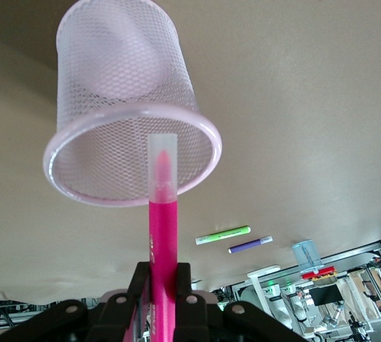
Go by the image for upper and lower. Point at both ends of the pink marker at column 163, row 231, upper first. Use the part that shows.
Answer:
column 163, row 134 and column 163, row 341
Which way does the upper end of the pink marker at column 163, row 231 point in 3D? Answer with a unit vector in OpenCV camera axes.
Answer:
[0.01, -1.00, -0.09]
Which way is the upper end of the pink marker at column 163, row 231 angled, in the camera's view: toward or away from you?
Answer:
toward
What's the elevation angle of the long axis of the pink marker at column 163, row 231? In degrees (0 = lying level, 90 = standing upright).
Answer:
53 deg
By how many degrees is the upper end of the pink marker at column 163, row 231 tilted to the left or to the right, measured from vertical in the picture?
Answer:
0 deg
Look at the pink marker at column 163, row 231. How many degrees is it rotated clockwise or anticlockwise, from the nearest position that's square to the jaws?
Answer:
clockwise by 2 deg
